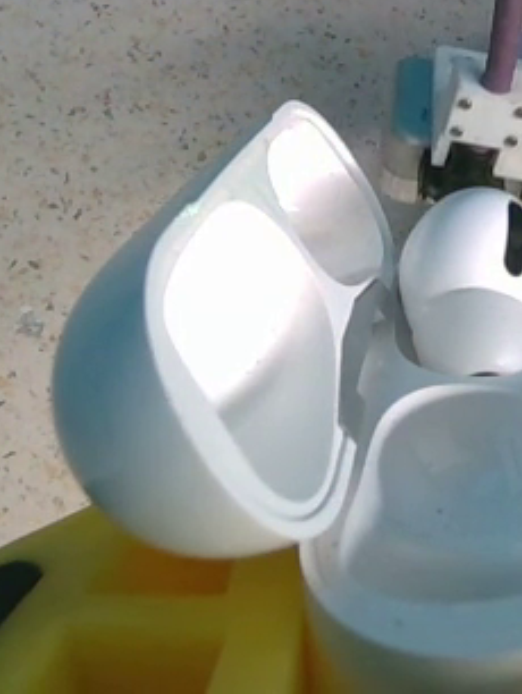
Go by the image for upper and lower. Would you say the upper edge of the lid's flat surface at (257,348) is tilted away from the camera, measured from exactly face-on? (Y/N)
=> Y
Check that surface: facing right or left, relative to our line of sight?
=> Right.
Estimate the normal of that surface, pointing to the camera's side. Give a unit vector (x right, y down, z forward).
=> [0.75, -0.36, -0.55]
